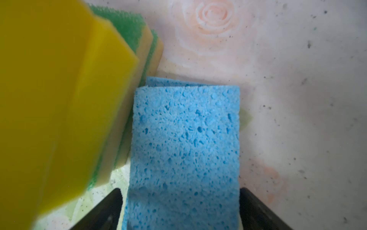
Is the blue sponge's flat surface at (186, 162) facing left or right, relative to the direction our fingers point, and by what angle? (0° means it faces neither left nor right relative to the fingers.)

9° left.

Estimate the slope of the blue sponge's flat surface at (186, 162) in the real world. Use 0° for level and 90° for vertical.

0°.

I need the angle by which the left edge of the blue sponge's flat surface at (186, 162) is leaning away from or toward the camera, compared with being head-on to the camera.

4° away.

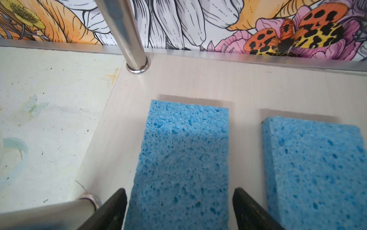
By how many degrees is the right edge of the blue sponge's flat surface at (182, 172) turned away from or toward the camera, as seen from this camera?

1° toward.

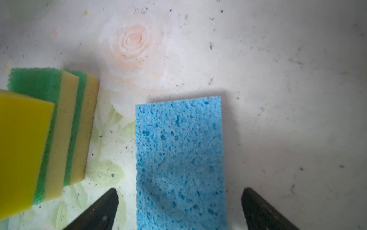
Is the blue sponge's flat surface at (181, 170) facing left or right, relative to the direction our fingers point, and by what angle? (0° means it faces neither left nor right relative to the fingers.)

19° left.

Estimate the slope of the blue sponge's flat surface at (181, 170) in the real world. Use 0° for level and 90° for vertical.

0°.

